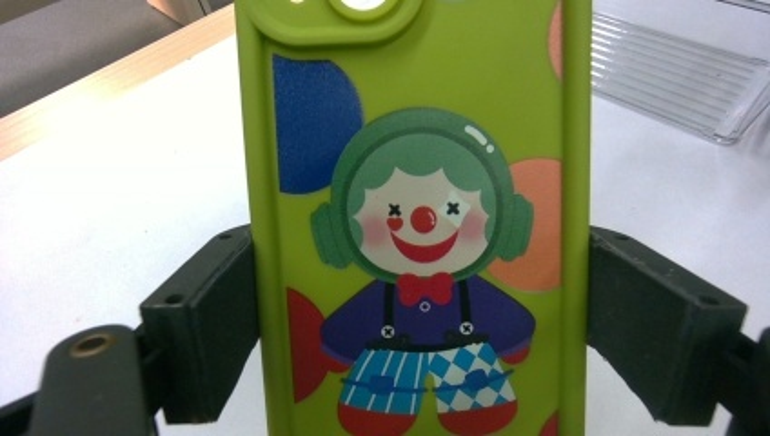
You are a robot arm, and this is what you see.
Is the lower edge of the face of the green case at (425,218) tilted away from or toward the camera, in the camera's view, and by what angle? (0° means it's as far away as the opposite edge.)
7 degrees away from the camera
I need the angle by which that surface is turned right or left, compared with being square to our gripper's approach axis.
1 degree right
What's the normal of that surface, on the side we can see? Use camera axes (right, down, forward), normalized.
[0.02, 0.13, -0.99]
